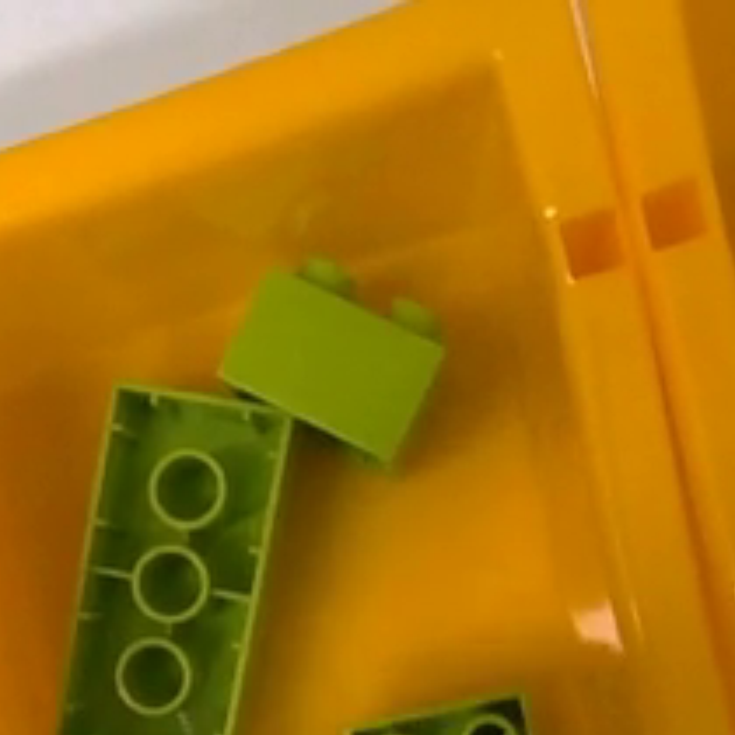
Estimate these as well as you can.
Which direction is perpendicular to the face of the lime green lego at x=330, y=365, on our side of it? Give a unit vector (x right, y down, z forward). (-0.24, 0.01, -0.97)
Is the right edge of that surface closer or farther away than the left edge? Closer.
